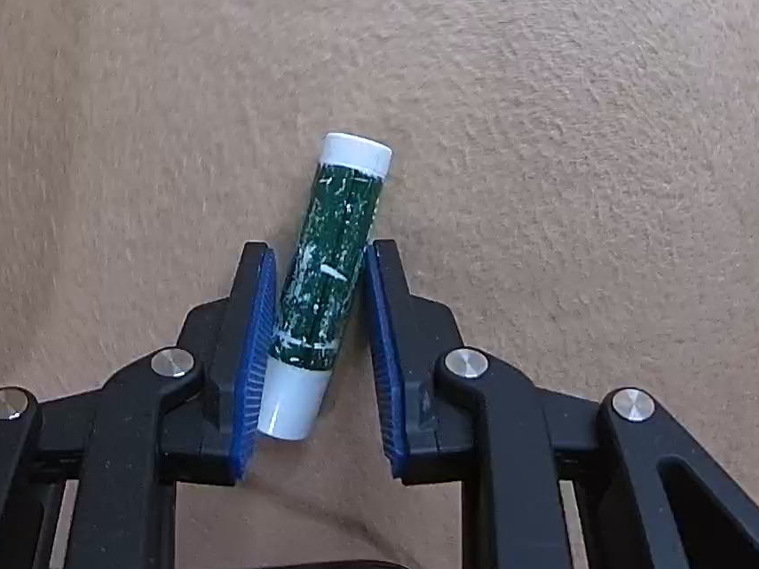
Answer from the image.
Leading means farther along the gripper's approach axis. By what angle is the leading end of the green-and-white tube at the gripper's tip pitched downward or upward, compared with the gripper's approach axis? 65° up.
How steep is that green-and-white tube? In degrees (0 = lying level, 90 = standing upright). 1°.
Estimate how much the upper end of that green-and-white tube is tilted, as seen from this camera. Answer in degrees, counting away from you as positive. -8
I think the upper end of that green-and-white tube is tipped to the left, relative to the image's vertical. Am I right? Nope.
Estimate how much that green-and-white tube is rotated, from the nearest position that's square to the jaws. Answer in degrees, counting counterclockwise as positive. -15
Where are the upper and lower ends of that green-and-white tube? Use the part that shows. (356, 136) and (281, 438)
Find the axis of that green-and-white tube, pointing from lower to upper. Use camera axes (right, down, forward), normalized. (0.23, -0.97, -0.09)
